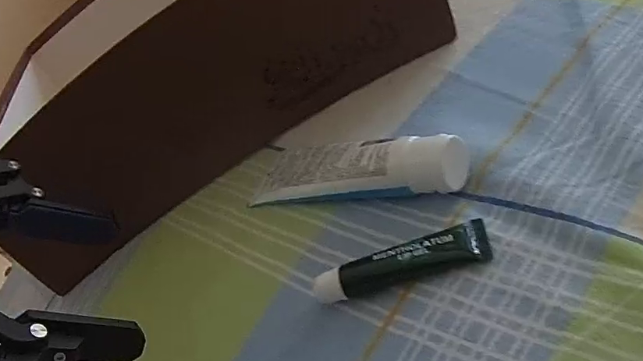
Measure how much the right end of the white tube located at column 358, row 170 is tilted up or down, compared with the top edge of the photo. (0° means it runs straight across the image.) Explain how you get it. Ends: right column 468, row 162; left column 248, row 183
Result: up by 5°
